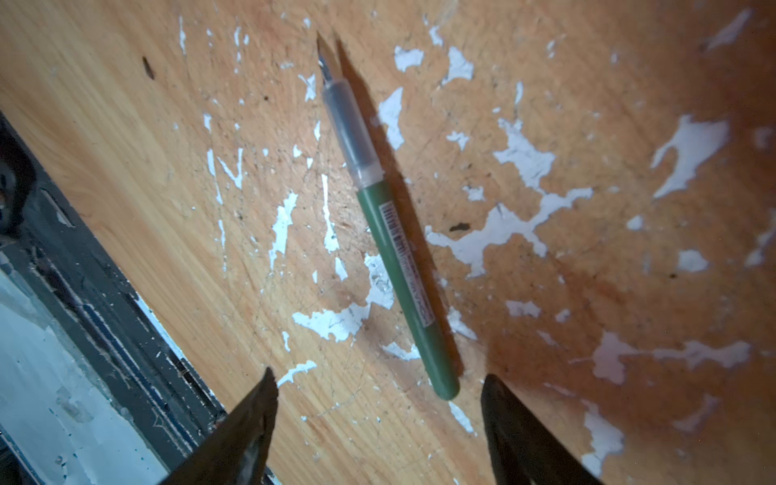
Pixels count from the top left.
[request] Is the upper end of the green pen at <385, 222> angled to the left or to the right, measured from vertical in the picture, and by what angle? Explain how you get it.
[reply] Ends: upper <316, 37>; lower <450, 399>
Result: left by 20°
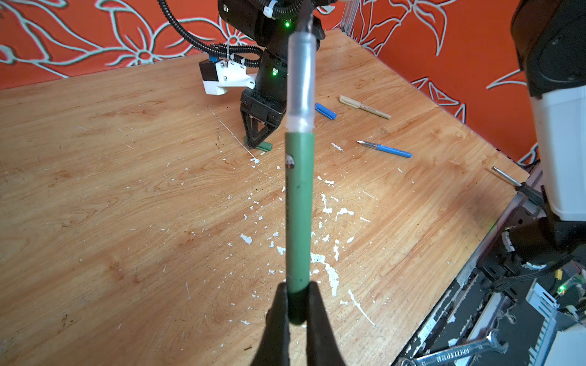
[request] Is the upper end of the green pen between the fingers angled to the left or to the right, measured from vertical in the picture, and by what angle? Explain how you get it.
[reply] Ends: upper <302, 19>; lower <297, 324>
Result: right by 1°
